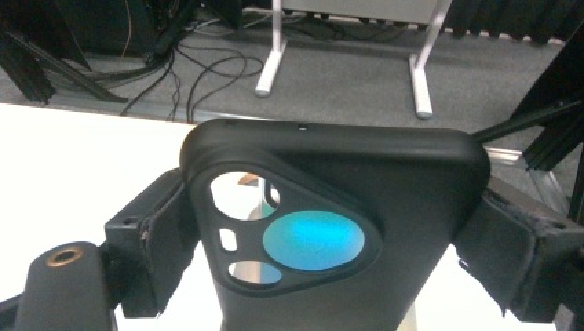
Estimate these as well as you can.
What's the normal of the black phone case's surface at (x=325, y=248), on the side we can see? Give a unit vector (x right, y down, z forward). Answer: [-0.03, 0.53, -0.85]
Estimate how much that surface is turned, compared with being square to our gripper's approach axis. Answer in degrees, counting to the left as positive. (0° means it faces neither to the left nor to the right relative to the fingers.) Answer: 2
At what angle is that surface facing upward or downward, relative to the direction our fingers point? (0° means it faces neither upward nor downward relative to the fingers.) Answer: 14 degrees downward
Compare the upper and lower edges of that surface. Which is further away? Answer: the lower edge
